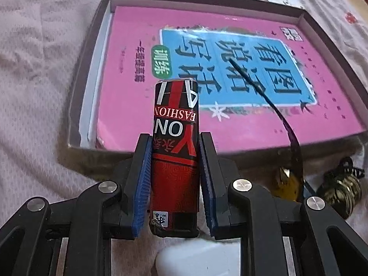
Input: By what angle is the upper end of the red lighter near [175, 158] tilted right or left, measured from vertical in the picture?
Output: 1 degree right
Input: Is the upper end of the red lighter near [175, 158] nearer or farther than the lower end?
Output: farther
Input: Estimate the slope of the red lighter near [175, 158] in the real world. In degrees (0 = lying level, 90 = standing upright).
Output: 14 degrees
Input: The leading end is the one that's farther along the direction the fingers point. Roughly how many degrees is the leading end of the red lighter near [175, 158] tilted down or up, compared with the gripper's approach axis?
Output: 48 degrees up
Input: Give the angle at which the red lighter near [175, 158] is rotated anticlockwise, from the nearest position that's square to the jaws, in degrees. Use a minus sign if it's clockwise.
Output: -2
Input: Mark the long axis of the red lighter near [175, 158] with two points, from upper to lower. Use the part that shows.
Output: [177, 79] and [173, 237]
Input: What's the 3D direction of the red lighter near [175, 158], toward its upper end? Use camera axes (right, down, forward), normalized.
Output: x=0.01, y=-0.97, z=0.22
